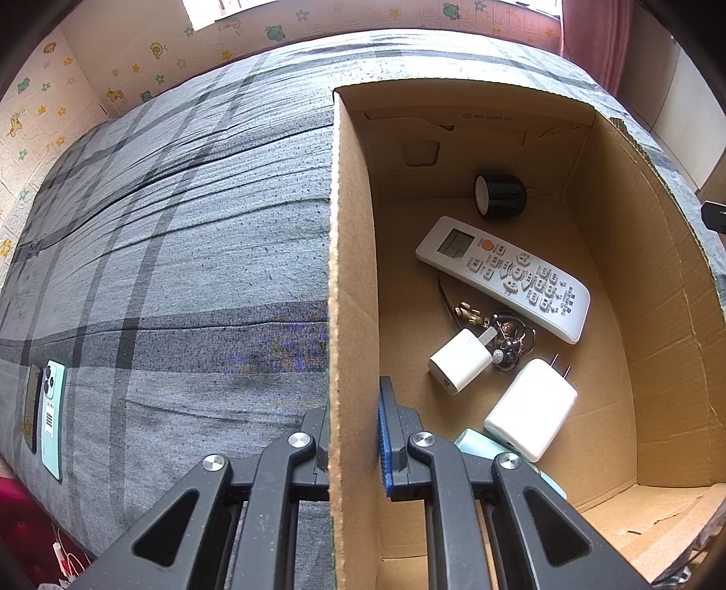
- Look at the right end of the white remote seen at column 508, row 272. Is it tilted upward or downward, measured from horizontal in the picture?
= downward
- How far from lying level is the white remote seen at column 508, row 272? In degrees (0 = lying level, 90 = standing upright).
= 8°
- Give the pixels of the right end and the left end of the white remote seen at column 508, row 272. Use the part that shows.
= column 588, row 321 and column 423, row 231
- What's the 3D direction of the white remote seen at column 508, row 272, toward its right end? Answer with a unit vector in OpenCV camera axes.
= x=0.75, y=0.46, z=-0.47
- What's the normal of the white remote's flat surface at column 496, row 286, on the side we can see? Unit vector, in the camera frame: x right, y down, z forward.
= x=-0.22, y=-0.50, z=-0.84
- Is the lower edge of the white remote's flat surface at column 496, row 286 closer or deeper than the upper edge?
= closer
